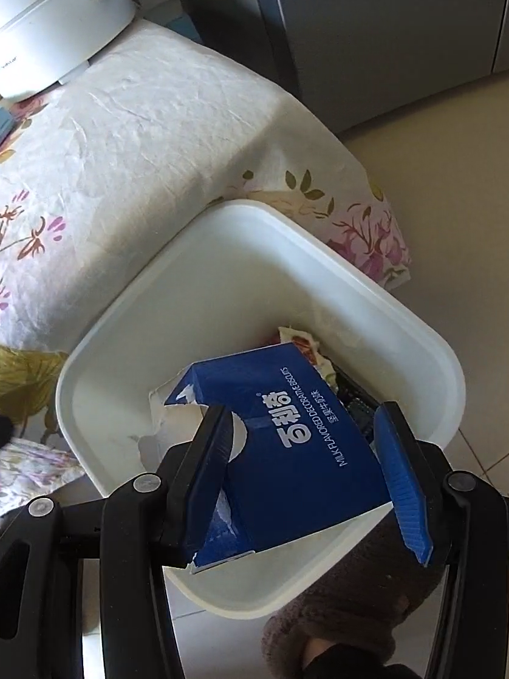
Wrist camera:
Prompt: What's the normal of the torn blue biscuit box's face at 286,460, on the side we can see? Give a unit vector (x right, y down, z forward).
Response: (-0.02, -0.64, -0.77)

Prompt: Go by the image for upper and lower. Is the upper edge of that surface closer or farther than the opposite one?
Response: farther

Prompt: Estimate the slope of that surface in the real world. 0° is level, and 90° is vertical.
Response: 29 deg

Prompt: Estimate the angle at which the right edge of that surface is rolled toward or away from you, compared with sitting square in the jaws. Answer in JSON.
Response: {"direction": "away", "degrees": 4}

